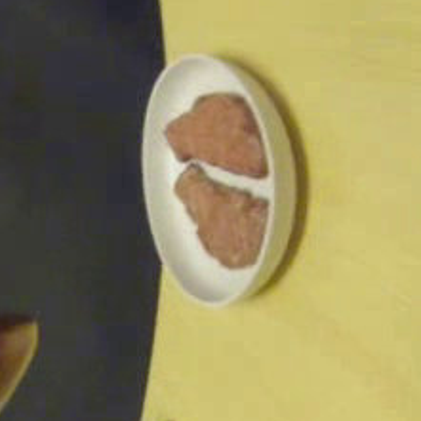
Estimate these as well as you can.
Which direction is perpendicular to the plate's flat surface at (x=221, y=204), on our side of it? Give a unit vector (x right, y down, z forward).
(-0.85, 0.03, -0.52)
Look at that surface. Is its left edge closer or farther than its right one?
farther
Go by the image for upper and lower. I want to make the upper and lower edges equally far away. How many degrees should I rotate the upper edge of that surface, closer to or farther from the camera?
turn it farther from the camera by 2 deg
